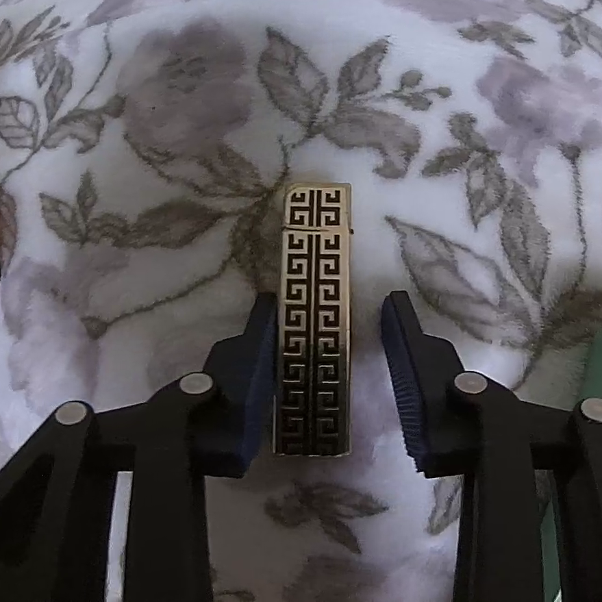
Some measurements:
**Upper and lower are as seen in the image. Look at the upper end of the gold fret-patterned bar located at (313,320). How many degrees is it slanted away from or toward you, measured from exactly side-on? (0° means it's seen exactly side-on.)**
6 degrees away from me

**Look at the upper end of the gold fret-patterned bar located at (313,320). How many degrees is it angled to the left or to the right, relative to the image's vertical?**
2 degrees to the right

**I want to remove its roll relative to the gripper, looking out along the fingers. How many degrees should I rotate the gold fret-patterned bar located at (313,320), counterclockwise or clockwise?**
turn it 2 degrees counterclockwise

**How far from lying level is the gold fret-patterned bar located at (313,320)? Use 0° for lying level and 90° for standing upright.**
3 degrees

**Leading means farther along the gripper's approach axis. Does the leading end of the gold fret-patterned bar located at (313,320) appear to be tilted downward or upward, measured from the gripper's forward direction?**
upward

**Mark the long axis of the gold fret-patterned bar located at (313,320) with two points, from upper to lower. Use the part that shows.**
(319,183) and (308,455)

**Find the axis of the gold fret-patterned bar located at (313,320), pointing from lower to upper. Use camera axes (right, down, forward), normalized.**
x=0.05, y=-0.99, z=0.14

